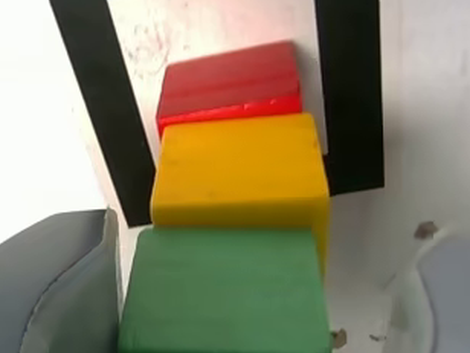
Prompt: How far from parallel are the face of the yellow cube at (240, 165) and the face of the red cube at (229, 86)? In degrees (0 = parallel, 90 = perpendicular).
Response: 5°.

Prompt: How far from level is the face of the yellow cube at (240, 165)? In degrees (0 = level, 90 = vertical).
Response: 89°.

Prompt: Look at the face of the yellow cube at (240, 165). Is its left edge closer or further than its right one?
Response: Further.

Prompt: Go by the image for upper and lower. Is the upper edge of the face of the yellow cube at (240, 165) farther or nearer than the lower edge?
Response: Farther.

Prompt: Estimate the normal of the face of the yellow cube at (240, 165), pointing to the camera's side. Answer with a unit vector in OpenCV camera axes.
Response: [-0.09, -0.86, -0.51]

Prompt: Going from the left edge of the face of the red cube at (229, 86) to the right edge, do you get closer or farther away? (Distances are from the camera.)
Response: Closer.

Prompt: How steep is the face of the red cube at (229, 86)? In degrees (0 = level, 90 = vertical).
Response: 89°.

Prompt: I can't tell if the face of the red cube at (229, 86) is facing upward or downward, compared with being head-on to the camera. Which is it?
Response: Upward.

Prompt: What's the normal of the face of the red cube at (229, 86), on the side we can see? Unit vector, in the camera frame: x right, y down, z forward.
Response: [-0.18, -0.83, -0.53]

